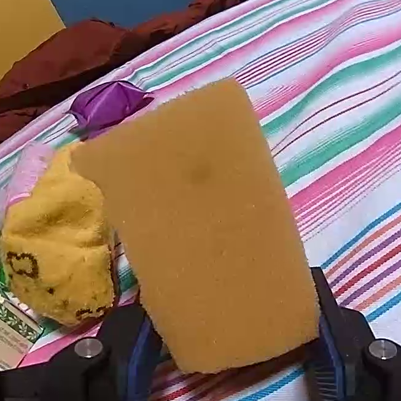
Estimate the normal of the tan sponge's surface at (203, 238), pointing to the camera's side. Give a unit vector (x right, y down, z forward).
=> [-0.06, 0.12, -0.99]
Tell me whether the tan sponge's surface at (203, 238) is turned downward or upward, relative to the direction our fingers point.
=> Up.
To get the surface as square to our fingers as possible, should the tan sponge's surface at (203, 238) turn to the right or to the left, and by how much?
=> Turn it left by 1°.
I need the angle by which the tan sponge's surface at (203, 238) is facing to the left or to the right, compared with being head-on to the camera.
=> Left by 3°.
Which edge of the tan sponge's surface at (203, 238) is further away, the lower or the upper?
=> Lower.
